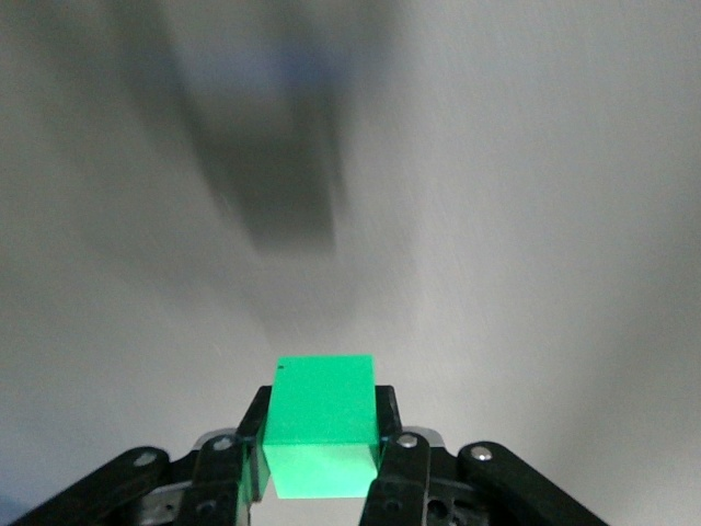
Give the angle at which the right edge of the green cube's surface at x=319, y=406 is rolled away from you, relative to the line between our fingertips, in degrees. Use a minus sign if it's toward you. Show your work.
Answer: Normal (right, down, forward): (-0.01, -0.79, -0.62)
Line between the fingertips: (1.00, -0.02, -0.01)
Result: 1
